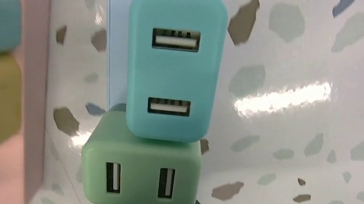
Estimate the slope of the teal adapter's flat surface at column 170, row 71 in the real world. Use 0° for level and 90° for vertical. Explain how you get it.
Normal (right, down, forward): x=0.04, y=0.20, z=-0.98
Up: x=-0.04, y=0.26, z=-0.97
Result: 6°.

